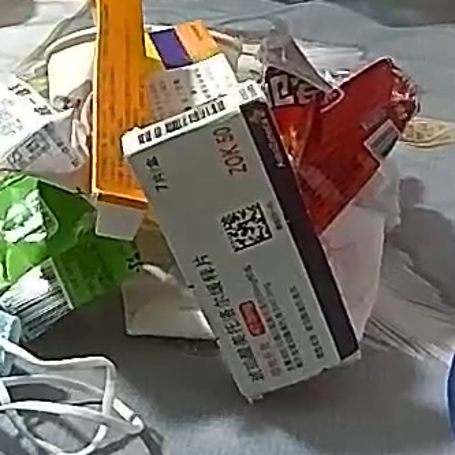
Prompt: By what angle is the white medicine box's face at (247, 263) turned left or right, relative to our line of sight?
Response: 7 degrees right.

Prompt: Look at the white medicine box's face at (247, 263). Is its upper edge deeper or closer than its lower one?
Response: Closer.

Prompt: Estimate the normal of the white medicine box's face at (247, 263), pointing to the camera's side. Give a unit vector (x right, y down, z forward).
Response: (0.09, 0.46, -0.88)

